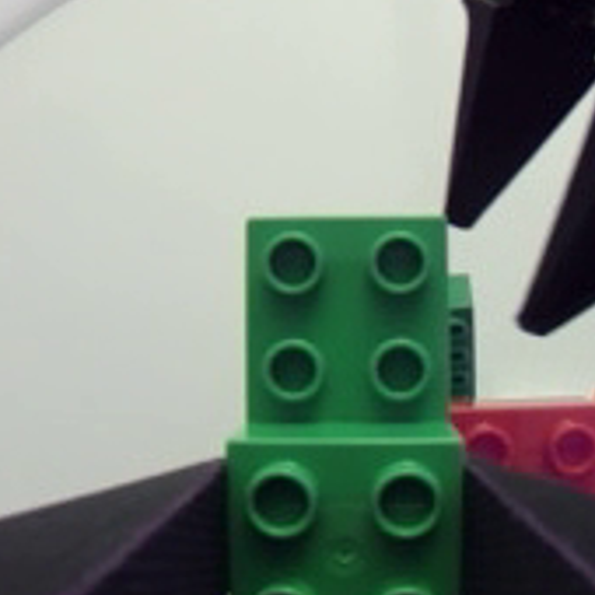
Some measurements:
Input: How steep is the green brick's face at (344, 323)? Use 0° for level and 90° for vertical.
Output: 38 degrees
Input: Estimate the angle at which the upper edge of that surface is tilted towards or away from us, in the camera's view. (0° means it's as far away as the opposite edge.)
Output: away by 4 degrees
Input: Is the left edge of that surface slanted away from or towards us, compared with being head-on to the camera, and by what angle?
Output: away by 2 degrees
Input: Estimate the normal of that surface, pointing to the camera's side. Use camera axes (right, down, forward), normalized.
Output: (-0.09, -0.11, -0.99)
